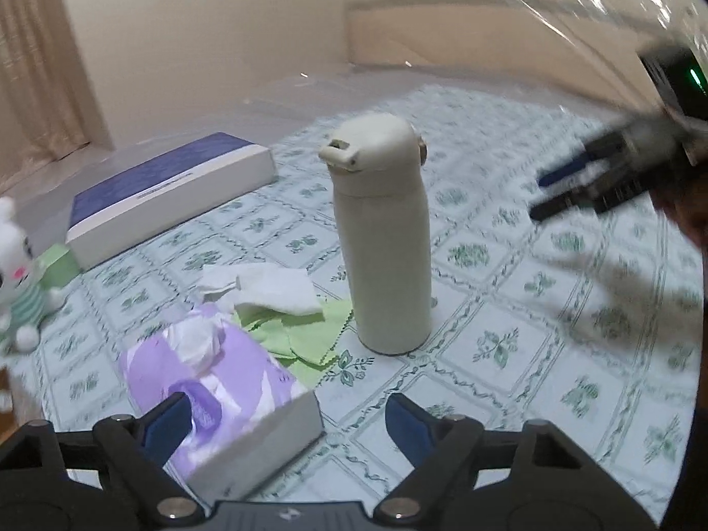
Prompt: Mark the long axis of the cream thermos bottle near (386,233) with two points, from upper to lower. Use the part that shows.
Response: (372,112) and (393,355)

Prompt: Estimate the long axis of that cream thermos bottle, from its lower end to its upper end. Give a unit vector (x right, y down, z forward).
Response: [-0.11, -0.82, -0.56]

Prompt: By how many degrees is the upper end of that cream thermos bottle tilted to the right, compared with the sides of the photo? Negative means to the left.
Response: -5

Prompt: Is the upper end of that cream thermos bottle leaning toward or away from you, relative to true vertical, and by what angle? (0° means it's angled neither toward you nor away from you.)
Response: away by 3°

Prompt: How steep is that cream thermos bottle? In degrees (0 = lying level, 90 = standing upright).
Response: 87°

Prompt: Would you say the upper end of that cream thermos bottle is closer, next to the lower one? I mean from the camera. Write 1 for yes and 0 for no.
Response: 1

